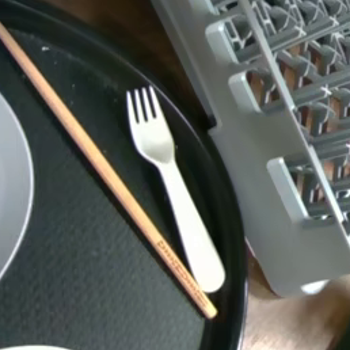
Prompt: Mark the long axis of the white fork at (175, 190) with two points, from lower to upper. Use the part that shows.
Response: (217, 289) and (134, 90)

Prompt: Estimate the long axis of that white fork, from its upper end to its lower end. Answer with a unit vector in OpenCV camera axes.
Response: (0.37, 0.93, 0.06)

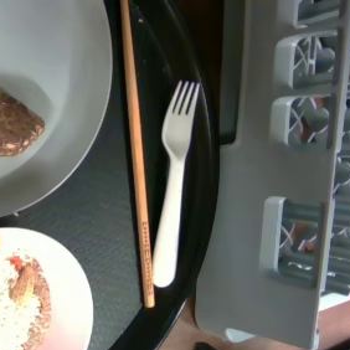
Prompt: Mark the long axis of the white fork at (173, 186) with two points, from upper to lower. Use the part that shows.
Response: (183, 81) and (163, 287)

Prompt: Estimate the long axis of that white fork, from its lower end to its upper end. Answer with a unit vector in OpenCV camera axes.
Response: (0.08, -1.00, 0.00)

